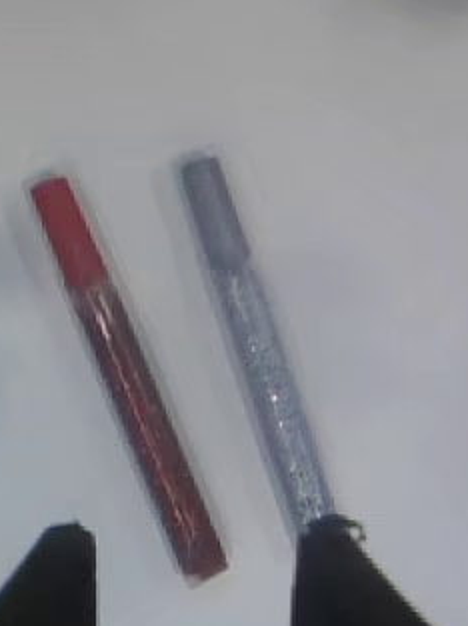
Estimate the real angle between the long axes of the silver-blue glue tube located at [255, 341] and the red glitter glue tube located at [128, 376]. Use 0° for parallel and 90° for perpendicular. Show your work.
Ends: upper [195, 155]; lower [316, 529]
Axis, lower to upper (right, down, forward): x=-0.31, y=-0.95, z=-0.03
Other ends: upper [46, 178]; lower [209, 577]
Other axis, lower to upper: x=-0.38, y=-0.93, z=-0.01
Result: 4°.

